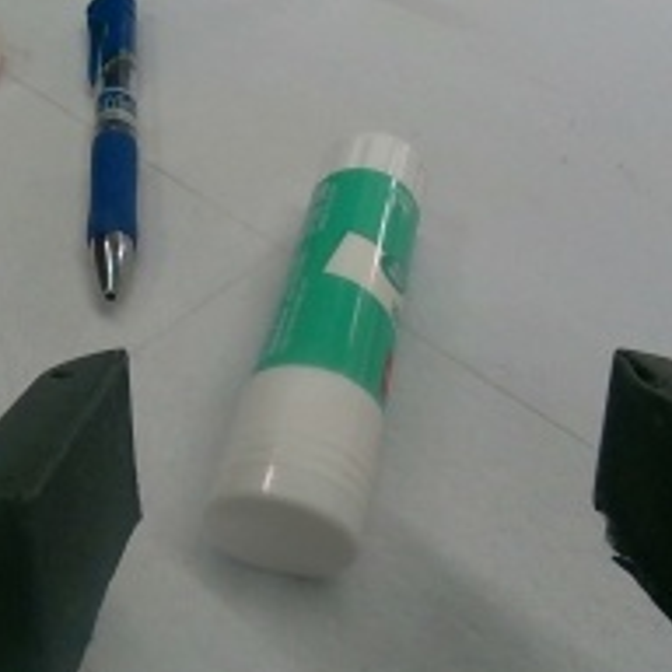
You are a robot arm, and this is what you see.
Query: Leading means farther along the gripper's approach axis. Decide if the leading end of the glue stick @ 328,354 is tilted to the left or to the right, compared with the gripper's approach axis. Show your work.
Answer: Ends: upper 388,136; lower 268,569
Axis, lower to upper (right, down, forward): (0.20, -0.73, 0.65)
Fingers: (-0.05, -0.26, 0.96)
Result: right
